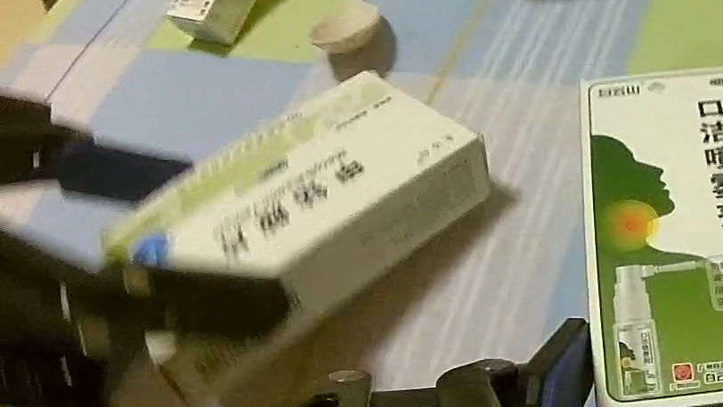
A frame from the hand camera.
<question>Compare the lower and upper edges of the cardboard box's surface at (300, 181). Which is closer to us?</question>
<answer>Lower</answer>
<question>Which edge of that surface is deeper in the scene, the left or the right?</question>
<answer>Left</answer>
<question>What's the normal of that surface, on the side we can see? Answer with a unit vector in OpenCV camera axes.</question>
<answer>(-0.23, -0.72, -0.65)</answer>
